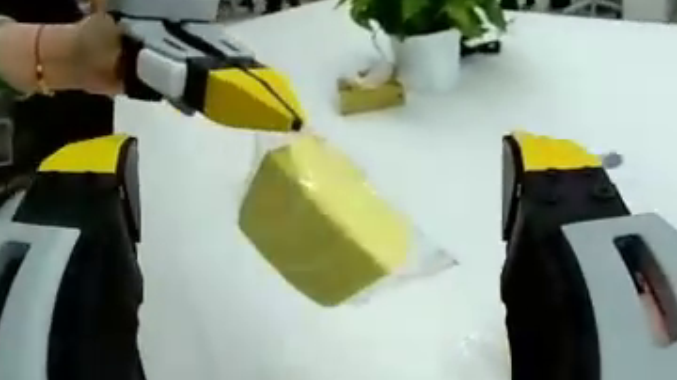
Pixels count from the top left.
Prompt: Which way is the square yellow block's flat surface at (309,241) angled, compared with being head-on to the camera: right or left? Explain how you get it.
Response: Normal (right, down, forward): x=-0.57, y=0.37, z=-0.74
Result: left

